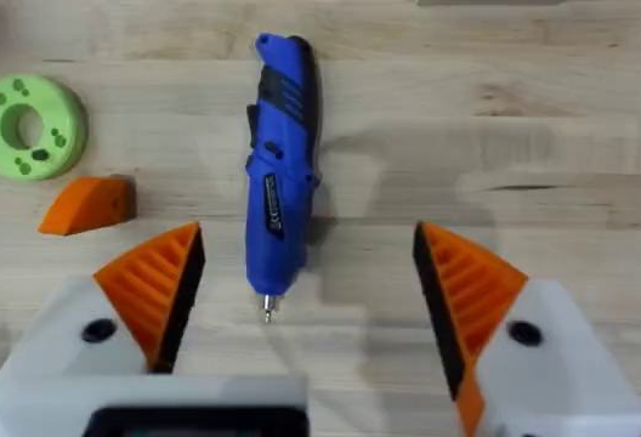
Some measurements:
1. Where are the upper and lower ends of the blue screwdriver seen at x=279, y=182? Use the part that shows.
x=293, y=36 and x=266, y=322
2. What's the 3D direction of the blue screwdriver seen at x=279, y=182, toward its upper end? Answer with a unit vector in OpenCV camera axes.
(0.09, -1.00, -0.03)
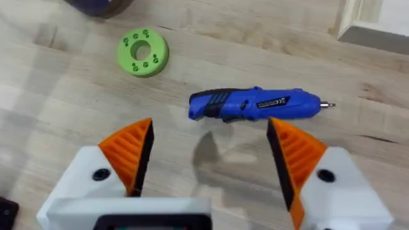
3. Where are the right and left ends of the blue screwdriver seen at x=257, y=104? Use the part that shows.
x=335, y=104 and x=188, y=104
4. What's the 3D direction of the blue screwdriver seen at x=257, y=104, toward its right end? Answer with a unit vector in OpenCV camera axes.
(0.99, 0.00, -0.17)
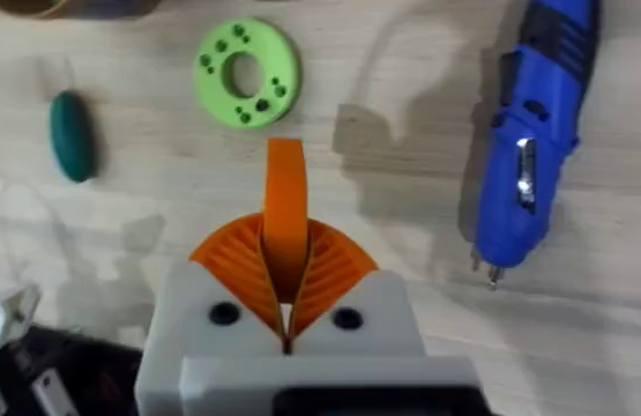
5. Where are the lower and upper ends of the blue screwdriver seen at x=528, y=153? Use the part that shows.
x=492, y=287 and x=570, y=0
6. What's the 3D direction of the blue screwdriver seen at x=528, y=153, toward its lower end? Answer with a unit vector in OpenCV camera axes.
(-0.14, 0.95, 0.26)
